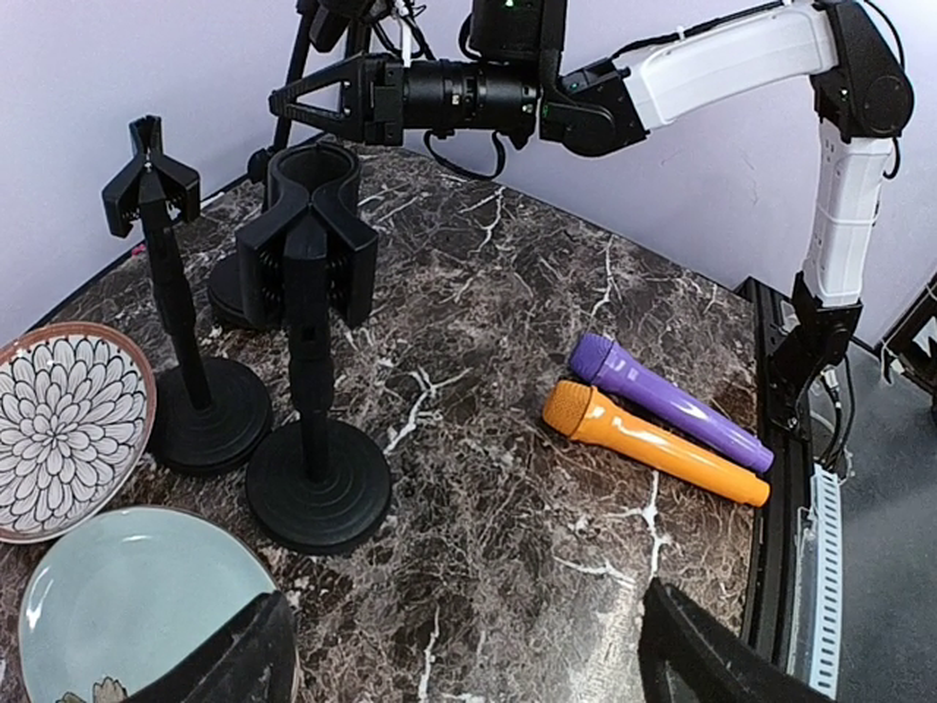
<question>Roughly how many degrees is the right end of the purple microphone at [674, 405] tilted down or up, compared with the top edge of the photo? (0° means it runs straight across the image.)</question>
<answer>Down by 31°</answer>
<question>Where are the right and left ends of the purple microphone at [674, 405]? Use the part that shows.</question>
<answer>[771, 464] and [576, 348]</answer>
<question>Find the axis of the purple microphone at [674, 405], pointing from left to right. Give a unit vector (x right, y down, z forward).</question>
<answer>x=0.86, y=0.49, z=-0.11</answer>
